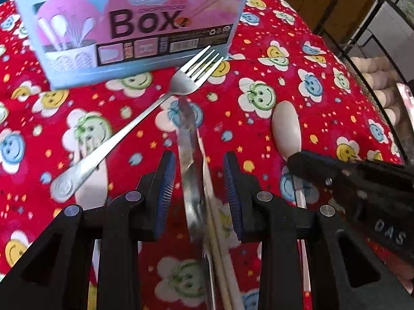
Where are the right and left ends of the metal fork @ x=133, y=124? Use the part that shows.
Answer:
x=220, y=53 and x=52, y=197
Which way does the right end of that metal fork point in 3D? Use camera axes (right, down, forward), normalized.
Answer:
(0.61, -0.70, 0.37)
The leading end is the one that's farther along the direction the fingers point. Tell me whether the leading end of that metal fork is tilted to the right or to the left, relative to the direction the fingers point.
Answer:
To the right.
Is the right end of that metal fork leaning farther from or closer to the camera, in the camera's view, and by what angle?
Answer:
Farther from the camera by 18°.
